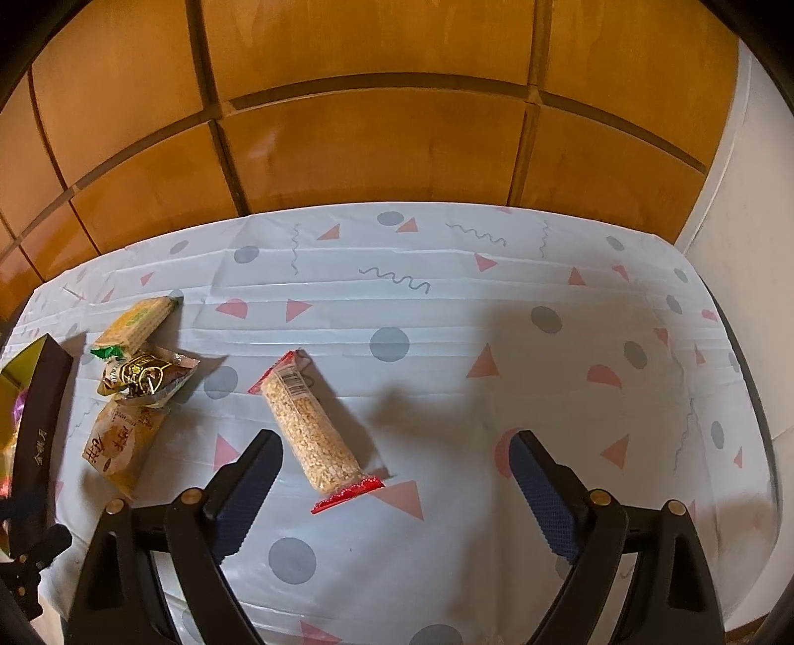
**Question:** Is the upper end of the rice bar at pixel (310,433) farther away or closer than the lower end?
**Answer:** farther away

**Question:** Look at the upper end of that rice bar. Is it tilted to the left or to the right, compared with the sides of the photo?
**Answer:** to the left

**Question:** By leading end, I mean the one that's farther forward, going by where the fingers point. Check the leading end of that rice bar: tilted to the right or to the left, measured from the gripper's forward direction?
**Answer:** to the left

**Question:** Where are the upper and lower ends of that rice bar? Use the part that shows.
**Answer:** (272,359) and (352,505)

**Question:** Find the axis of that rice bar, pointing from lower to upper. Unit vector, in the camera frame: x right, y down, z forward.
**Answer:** (-0.56, -0.65, 0.51)

